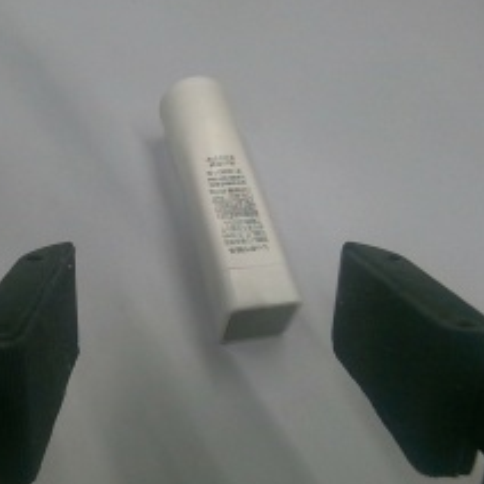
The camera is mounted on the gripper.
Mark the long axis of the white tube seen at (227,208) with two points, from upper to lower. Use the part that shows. (180,81) and (273,335)
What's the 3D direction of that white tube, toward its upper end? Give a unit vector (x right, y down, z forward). x=-0.29, y=-0.80, z=0.53
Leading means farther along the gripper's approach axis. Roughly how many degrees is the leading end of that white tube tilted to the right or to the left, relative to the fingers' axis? 14 degrees to the left
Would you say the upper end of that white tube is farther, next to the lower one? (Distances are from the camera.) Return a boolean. true
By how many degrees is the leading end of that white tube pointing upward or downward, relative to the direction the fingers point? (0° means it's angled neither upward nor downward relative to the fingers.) 37 degrees upward
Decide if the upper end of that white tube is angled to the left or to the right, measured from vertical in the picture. to the left
